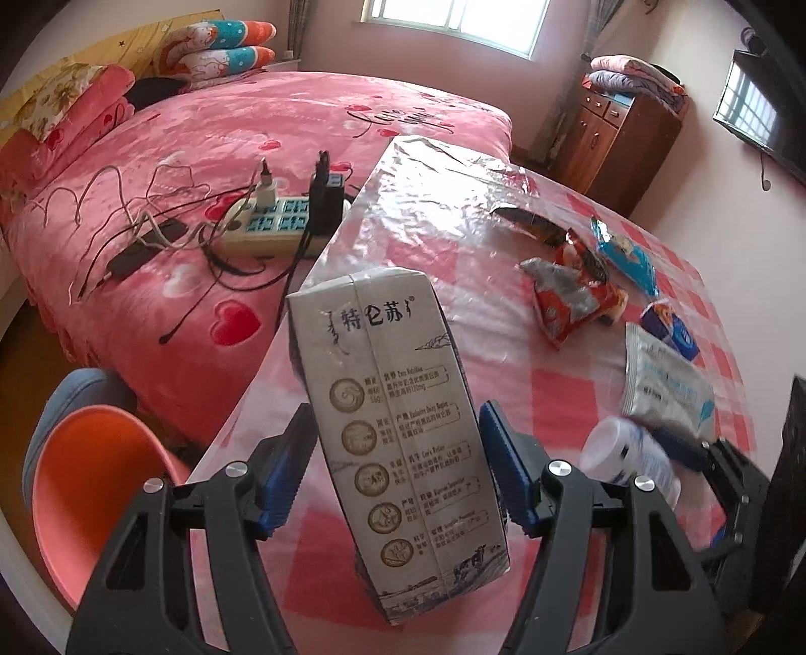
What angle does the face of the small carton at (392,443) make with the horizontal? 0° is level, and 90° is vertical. 21°
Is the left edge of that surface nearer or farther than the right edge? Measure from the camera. nearer
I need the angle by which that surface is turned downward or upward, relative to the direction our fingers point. up by 31°
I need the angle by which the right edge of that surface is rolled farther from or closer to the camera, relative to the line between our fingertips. farther by 16°
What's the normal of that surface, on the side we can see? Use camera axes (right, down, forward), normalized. x=0.30, y=-0.27, z=-0.91
